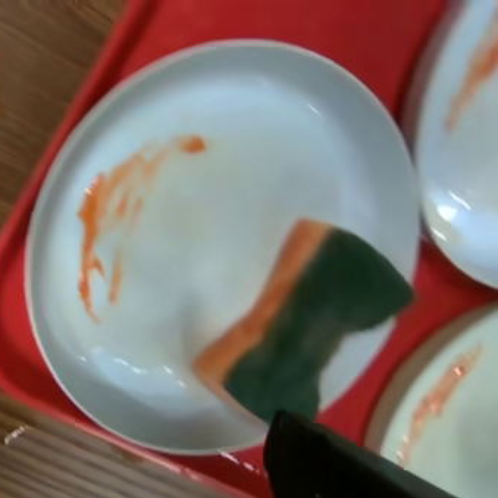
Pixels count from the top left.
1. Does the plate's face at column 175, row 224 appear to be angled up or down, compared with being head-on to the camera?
Down
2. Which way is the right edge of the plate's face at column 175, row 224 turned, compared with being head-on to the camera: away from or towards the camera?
Away from the camera
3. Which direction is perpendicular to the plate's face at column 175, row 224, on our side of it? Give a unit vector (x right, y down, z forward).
[0.54, 0.19, -0.82]
